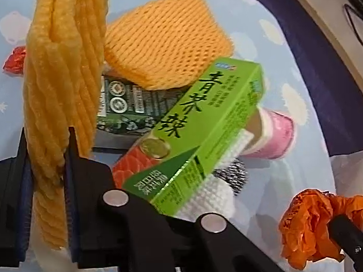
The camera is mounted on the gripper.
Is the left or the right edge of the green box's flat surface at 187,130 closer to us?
the right edge
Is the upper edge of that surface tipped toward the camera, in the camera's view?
nope
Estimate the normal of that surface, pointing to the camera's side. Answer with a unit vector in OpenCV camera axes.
[-0.23, -0.62, -0.75]
